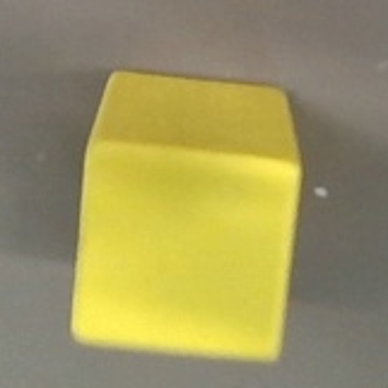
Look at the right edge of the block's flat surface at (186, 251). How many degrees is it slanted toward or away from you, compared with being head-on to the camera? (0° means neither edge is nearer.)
5 deg toward
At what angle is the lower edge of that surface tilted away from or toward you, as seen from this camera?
29 deg away
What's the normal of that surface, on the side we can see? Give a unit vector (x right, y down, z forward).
(-0.06, 0.44, -0.90)
